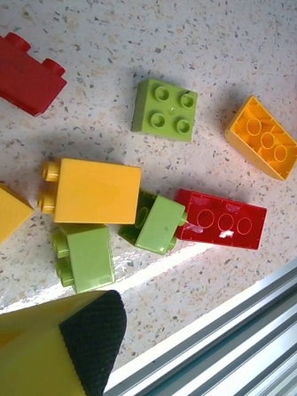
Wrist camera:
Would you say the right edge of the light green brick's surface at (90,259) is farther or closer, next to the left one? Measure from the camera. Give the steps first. Normal (right, down, forward): x=0.33, y=0.13, z=-0.93
Result: Farther
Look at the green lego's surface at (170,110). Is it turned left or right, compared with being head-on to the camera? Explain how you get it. Normal (right, down, forward): x=0.30, y=0.10, z=-0.95
Result: Right
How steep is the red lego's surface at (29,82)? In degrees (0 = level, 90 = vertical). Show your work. Normal (right, down, forward): x=0.33, y=0.12, z=-0.93
Up: x=0.33, y=0.12, z=-0.94
Result: 0 degrees
